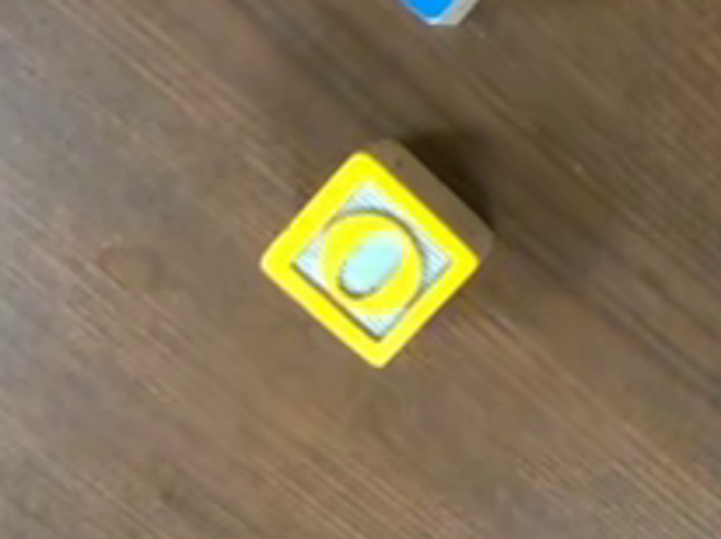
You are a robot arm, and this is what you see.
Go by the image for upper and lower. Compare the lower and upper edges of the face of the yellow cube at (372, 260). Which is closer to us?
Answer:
the upper edge
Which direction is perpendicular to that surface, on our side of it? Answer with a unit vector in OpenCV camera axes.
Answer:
(-0.21, 0.18, -0.96)
